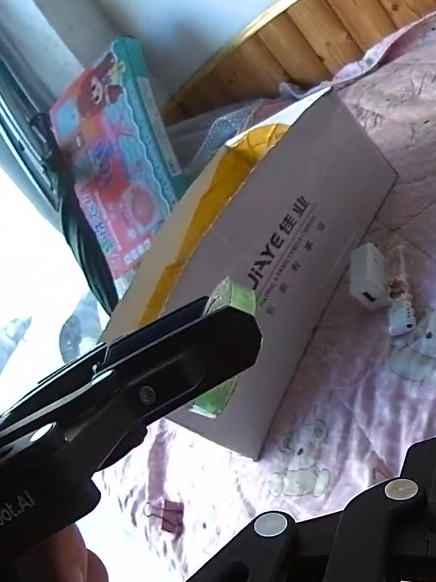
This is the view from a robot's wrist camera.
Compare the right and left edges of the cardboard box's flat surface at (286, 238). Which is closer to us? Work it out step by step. Normal (right, down, forward): [0.38, 0.02, -0.92]
Result: the left edge
